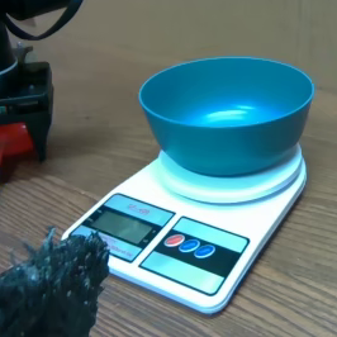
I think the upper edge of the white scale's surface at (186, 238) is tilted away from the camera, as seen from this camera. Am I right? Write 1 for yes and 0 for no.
1
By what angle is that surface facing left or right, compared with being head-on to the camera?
12 degrees left
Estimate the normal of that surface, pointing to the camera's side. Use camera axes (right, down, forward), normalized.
[-0.17, -0.78, -0.60]
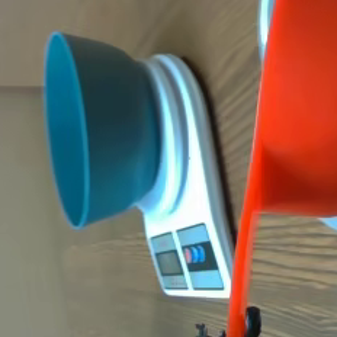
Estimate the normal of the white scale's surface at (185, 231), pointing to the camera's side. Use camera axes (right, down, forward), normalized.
[-0.90, 0.17, -0.39]
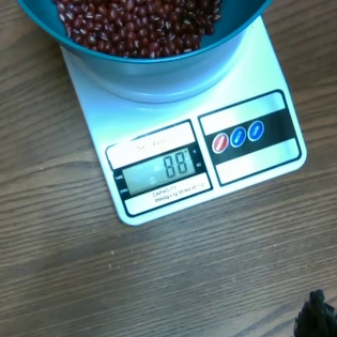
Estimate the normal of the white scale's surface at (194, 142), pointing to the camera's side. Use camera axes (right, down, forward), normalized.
[0.12, -0.03, -0.99]
